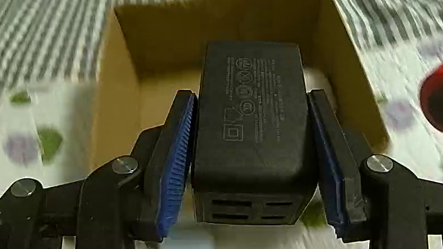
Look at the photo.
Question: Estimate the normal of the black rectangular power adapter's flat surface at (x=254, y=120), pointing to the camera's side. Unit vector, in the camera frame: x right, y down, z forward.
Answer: [-0.04, -0.55, -0.84]

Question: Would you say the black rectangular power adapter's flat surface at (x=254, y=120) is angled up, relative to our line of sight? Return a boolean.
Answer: True

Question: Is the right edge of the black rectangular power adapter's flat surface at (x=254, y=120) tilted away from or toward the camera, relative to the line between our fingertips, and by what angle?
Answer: Away from the camera by 1 degree

